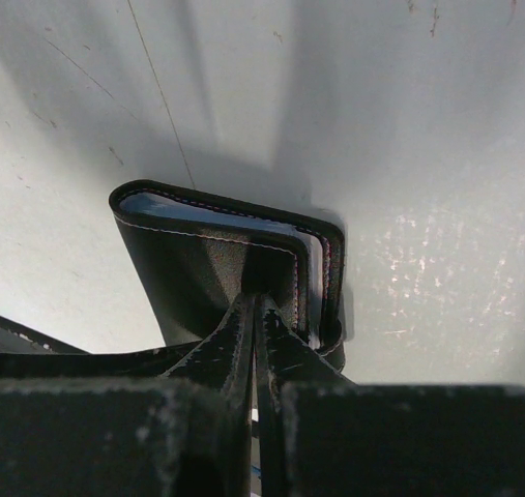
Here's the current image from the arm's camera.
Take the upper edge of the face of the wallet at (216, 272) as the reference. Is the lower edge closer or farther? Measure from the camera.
farther
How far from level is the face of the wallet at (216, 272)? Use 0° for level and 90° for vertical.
6 deg
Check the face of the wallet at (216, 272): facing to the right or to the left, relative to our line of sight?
left
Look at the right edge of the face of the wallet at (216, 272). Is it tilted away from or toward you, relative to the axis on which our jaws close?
toward
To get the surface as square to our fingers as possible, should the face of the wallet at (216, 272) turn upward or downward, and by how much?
turn it down by 7 deg
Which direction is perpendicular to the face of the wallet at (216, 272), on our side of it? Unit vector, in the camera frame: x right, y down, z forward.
(-0.35, 0.64, -0.68)
